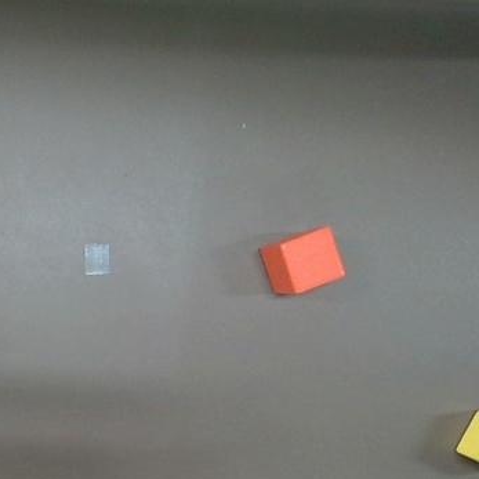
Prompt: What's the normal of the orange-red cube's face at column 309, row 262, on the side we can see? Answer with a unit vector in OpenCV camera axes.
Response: [0.31, -0.08, -0.95]

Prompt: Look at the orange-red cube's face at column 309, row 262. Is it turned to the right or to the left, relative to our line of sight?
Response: Right.

